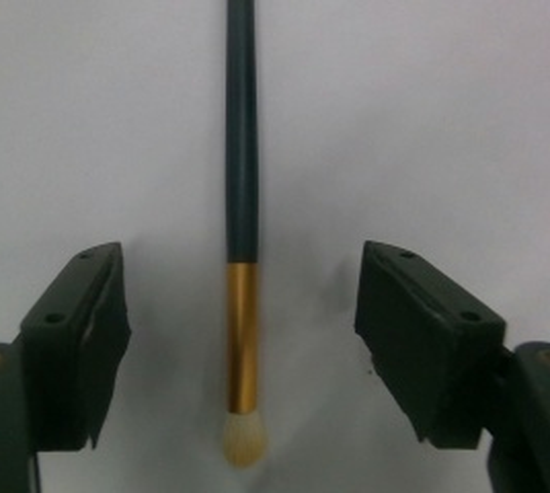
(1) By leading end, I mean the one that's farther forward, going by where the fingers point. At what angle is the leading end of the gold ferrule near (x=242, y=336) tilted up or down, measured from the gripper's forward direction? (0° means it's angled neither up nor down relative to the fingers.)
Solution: 73° up
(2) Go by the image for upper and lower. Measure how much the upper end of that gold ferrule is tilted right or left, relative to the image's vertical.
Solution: 1° right
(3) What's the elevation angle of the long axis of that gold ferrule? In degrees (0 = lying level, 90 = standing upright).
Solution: 0°
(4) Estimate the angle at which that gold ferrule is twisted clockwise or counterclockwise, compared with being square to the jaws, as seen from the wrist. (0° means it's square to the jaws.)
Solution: 1° clockwise
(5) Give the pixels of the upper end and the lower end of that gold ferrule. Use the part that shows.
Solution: (x=244, y=263) and (x=240, y=413)
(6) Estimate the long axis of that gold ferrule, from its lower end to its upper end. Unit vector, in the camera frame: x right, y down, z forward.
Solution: x=0.02, y=-1.00, z=-0.01
